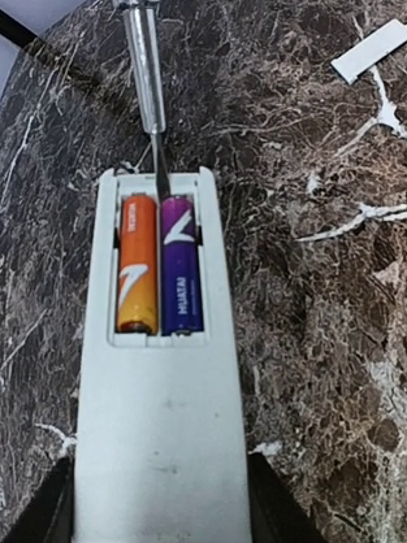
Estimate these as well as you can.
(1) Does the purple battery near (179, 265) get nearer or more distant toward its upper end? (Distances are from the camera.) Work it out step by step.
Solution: Ends: upper (174, 196); lower (183, 333)
Axis, lower to upper (right, down, forward): [-0.08, -0.81, 0.58]
Result: more distant
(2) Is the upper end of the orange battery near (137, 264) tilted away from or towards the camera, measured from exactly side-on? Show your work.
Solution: Ends: upper (138, 195); lower (137, 334)
Axis, lower to upper (right, down, forward): [-0.08, -0.81, 0.59]
Result: away from the camera
